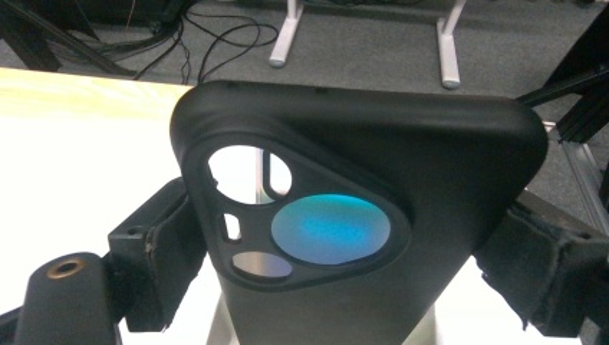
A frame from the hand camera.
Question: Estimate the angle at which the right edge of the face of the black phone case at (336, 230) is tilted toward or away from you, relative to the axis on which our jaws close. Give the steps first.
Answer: Normal (right, down, forward): x=-0.04, y=0.59, z=-0.81
Line between the fingertips: x=1.00, y=0.01, z=0.01
Result: 2 deg toward me

